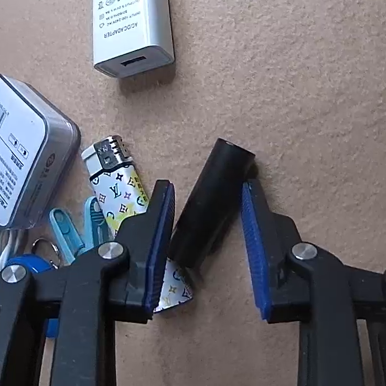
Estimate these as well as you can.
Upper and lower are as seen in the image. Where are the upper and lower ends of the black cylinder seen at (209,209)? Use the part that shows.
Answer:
(237,145) and (180,271)
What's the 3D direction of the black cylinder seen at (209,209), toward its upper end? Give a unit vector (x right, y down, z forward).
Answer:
(0.39, -0.89, -0.22)
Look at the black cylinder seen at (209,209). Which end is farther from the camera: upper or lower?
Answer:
Lower
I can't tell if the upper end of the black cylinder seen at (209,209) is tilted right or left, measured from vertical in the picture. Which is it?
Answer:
Right
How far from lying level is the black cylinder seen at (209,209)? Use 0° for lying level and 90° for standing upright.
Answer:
2°
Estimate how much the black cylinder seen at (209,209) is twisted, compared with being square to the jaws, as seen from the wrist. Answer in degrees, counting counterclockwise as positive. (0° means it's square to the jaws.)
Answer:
-24
